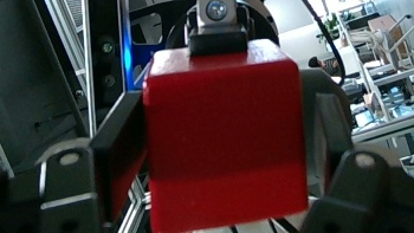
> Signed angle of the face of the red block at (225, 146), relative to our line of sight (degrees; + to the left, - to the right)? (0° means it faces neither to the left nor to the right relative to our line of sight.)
-4
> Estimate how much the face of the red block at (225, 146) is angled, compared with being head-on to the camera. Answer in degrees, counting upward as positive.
-23
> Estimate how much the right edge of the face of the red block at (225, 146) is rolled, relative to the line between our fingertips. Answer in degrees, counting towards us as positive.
-8
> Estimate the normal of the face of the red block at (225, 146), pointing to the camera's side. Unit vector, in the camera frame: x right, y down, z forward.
[0.02, 0.34, -0.94]
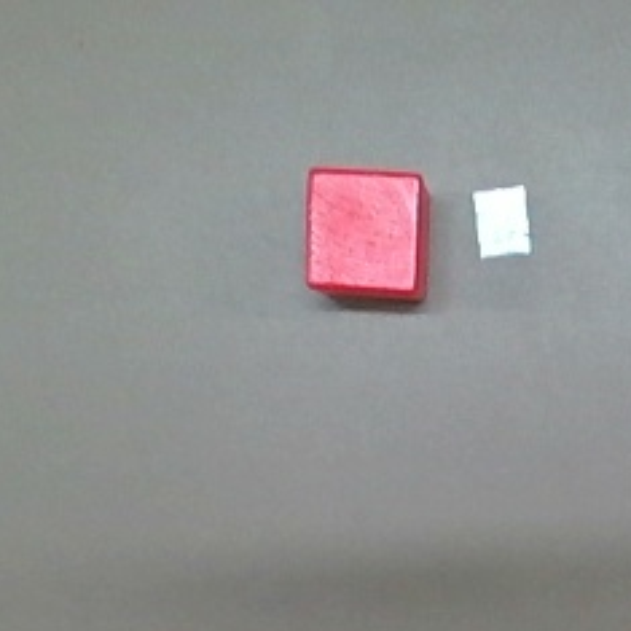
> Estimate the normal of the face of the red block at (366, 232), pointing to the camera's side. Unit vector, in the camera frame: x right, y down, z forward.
[-0.16, -0.03, -0.99]
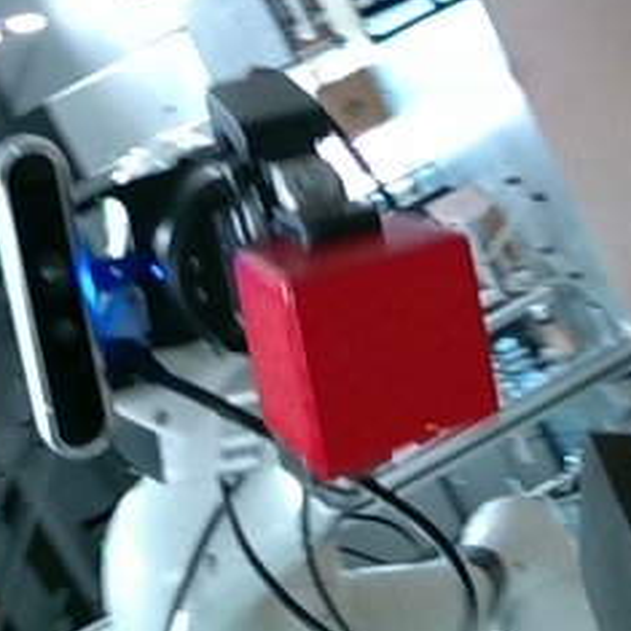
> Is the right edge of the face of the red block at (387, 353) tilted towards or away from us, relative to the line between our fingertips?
Away
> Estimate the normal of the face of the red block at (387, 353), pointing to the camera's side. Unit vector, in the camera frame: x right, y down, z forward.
[0.28, 0.16, -0.95]
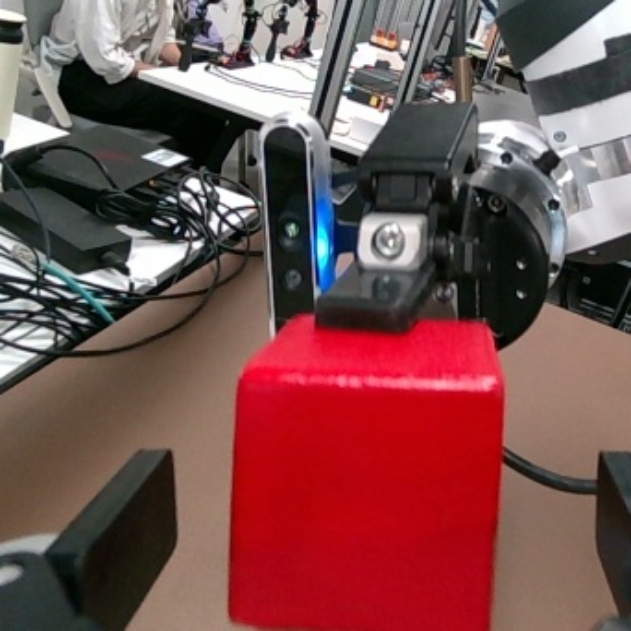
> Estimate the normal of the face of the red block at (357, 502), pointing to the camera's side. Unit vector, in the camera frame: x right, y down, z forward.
[-0.19, 0.23, -0.96]
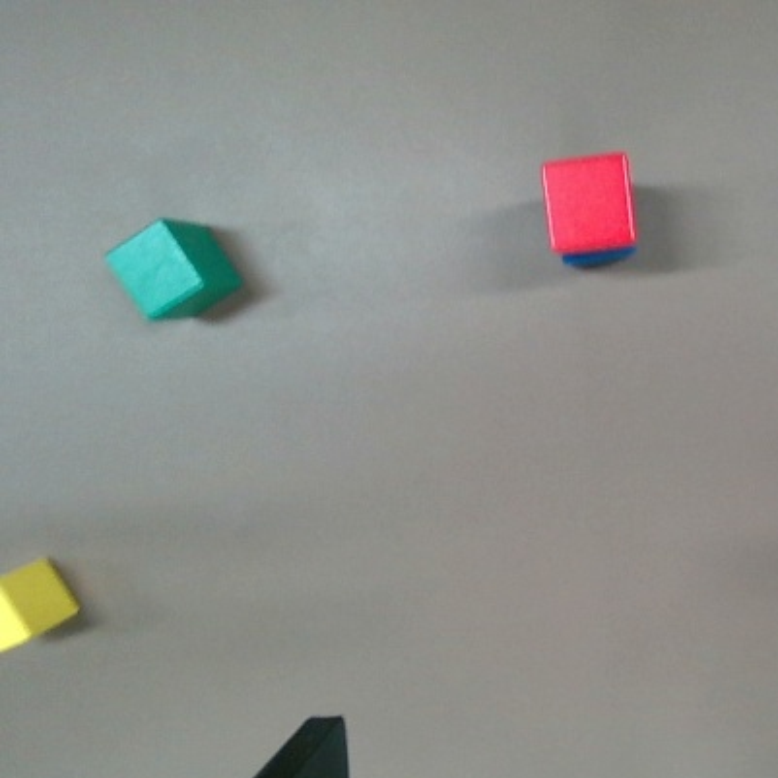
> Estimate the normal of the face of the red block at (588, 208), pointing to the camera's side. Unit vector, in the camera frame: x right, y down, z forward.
[-0.38, 0.20, -0.90]
